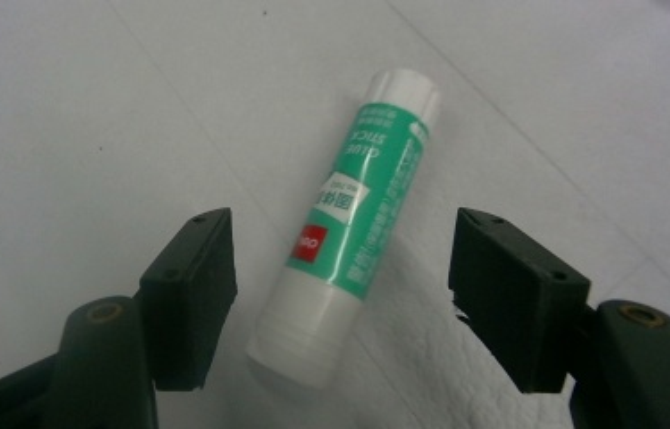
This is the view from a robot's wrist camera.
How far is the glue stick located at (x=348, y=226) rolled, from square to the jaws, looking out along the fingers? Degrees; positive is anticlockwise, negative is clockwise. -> -25
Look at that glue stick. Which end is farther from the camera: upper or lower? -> Upper.
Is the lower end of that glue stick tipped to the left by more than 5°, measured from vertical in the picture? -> Yes.
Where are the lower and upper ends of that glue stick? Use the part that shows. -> (x=284, y=381) and (x=411, y=69)
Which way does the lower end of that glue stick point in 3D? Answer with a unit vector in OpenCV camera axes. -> (-0.38, 0.91, -0.20)
